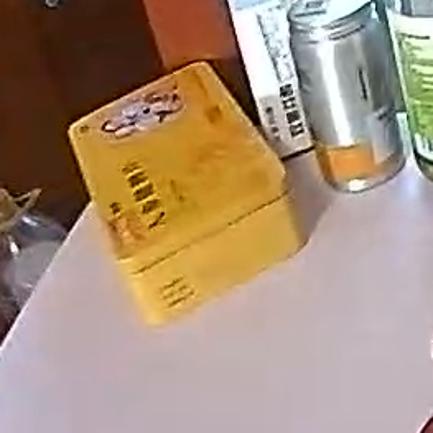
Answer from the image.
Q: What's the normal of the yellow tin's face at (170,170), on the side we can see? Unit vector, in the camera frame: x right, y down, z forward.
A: x=-0.31, y=-0.77, z=-0.56
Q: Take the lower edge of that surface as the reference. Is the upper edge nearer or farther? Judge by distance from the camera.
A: Farther.
